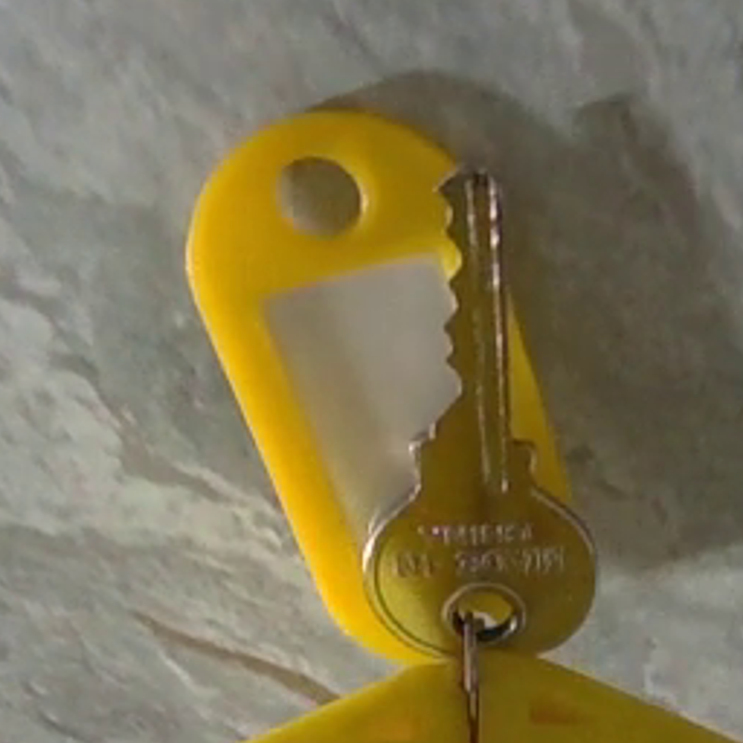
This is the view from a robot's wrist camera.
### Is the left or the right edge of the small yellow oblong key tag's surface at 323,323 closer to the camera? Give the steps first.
Normal (right, down, forward): x=-0.16, y=0.47, z=-0.87
Result: right

